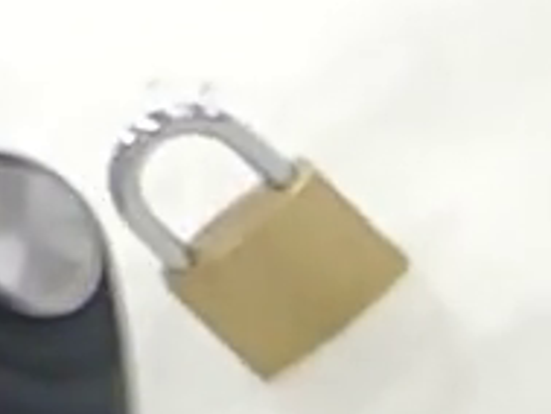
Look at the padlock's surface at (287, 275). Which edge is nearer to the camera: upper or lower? upper
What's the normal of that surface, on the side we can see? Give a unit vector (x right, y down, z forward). [0.29, 0.47, -0.83]
